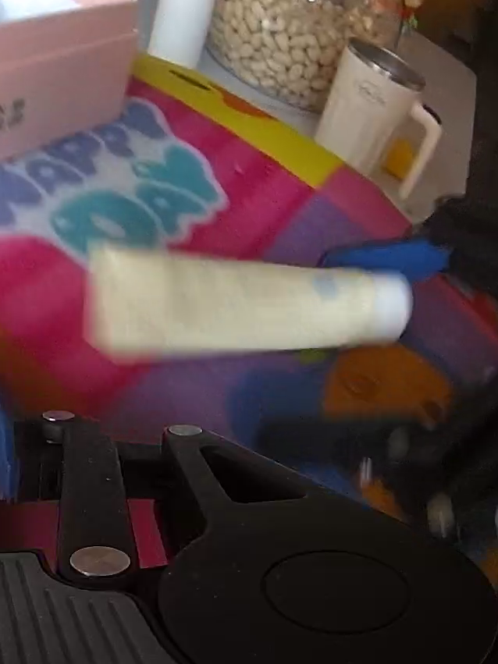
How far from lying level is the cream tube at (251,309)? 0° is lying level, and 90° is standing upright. 4°.
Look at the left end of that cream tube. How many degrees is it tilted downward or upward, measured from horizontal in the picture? 2° up.
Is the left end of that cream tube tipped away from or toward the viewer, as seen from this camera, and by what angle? 29° toward.
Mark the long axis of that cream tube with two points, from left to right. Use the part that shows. (87,302) and (411,312)
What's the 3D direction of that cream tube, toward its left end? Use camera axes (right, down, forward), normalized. x=-0.90, y=-0.03, z=-0.44
